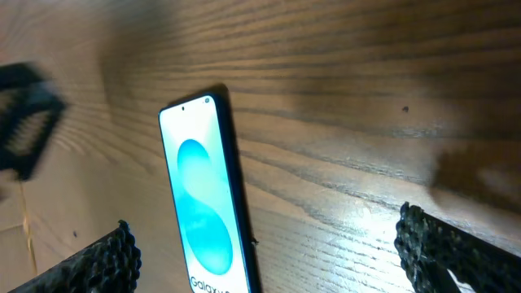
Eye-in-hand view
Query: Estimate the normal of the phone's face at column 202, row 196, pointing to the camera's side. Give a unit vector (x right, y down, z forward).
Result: [-0.63, 0.14, -0.77]
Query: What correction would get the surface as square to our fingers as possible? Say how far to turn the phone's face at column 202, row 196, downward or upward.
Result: Turn it 14° down.
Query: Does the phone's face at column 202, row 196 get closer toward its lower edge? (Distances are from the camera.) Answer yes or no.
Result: No.
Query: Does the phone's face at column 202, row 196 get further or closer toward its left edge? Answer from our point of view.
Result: Further.
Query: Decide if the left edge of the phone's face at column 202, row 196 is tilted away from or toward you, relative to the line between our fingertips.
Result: Away.
